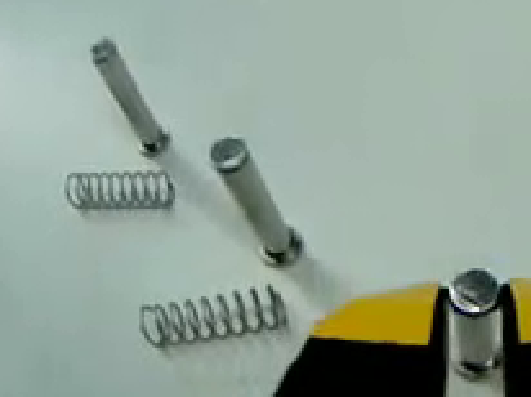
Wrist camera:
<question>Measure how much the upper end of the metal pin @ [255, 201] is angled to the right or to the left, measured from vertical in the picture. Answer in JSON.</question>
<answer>{"direction": "left", "degrees": 29}</answer>
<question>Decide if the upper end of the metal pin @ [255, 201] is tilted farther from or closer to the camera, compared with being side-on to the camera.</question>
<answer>closer</answer>
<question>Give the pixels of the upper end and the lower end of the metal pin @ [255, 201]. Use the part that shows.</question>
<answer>[221, 139] and [291, 262]</answer>
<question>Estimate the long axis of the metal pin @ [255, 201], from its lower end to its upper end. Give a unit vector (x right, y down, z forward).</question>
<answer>x=-0.29, y=-0.55, z=-0.78</answer>
